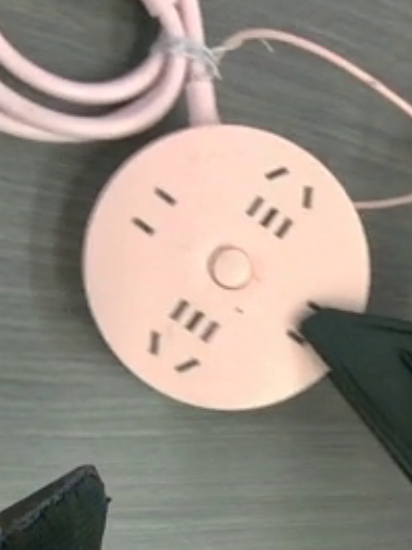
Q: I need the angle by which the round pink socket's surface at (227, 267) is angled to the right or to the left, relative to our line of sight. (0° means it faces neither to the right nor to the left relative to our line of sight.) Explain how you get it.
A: Normal (right, down, forward): (0.10, -0.06, -0.99)
Result: 7 degrees right
